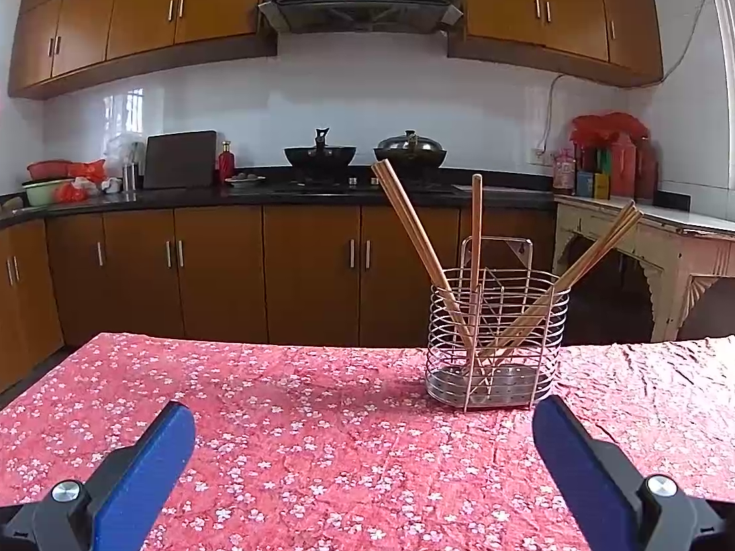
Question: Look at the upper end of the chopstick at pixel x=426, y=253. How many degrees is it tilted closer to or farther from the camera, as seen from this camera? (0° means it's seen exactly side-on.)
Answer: closer to the camera by 21 degrees

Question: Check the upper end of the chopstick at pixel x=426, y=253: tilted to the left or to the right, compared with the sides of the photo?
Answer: to the left

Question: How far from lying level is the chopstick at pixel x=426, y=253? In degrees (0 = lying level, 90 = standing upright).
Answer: 60 degrees

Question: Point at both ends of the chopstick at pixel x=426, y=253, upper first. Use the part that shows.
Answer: x=378, y=160 and x=471, y=348

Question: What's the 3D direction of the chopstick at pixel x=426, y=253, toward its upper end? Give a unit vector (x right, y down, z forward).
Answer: (-0.47, -0.83, -0.32)

